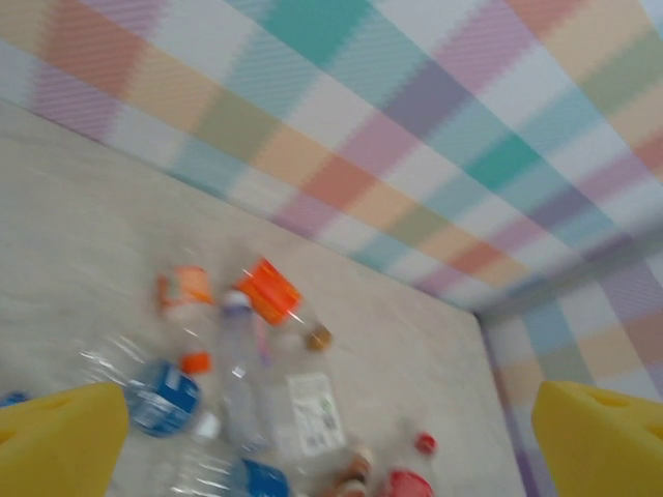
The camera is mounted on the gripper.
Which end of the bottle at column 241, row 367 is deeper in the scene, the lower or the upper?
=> Upper
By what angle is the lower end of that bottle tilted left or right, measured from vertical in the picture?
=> Right by 5°
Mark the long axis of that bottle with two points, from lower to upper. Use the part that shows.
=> column 249, row 451 and column 234, row 290
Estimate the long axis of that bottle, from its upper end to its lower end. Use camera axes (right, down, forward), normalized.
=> [0.17, 0.90, -0.40]
